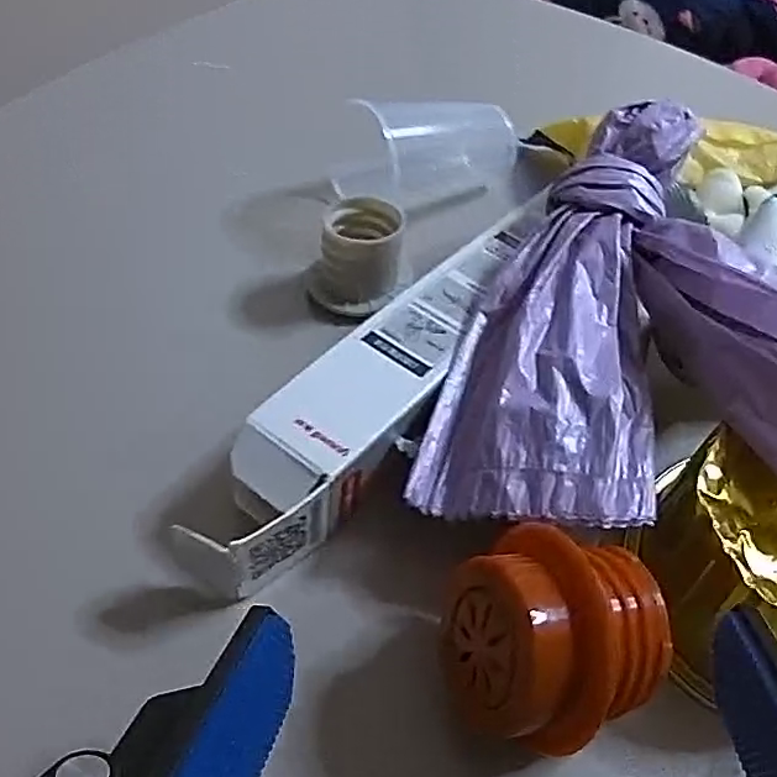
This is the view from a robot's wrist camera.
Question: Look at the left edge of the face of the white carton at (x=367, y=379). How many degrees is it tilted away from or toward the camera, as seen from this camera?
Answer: 2 degrees toward the camera.

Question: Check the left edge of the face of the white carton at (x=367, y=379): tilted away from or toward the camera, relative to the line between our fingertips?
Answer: Toward the camera.

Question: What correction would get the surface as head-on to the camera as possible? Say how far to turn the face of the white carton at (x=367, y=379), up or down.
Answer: Turn it 41 degrees down.

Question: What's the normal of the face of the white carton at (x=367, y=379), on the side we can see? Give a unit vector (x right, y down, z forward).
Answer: [0.05, -0.65, -0.76]

